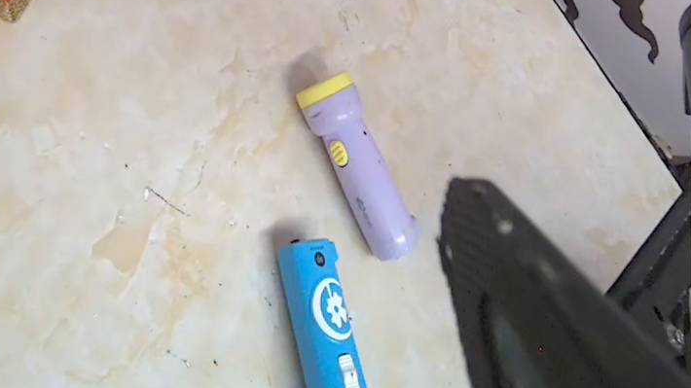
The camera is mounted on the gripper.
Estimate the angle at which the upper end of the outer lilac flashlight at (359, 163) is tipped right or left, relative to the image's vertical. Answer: 26° left
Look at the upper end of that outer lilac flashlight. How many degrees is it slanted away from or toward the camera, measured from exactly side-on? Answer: 8° toward
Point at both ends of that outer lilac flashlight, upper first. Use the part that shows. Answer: (319, 81) and (403, 255)
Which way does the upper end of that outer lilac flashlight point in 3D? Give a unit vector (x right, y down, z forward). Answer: x=-0.44, y=-0.88, z=-0.16
